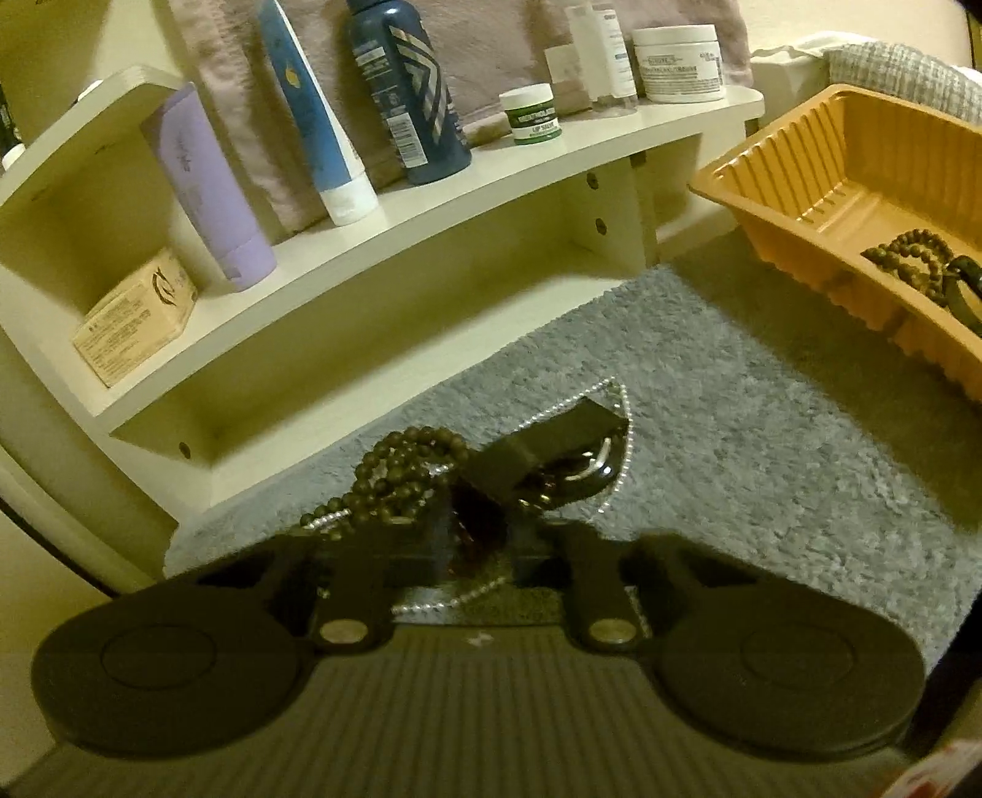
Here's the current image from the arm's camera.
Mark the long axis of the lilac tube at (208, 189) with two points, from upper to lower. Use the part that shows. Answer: (164, 97) and (259, 281)
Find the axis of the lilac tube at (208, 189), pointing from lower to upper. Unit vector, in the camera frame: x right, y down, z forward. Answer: [-0.30, -0.72, -0.63]
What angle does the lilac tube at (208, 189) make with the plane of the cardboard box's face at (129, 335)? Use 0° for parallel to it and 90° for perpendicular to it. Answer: 4 degrees
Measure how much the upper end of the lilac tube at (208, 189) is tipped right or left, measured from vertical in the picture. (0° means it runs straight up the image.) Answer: Left by 27 degrees
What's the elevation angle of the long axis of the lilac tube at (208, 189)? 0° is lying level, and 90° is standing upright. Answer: 88 degrees
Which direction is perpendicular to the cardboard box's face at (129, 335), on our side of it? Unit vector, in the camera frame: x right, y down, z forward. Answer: [0.38, 0.45, -0.81]
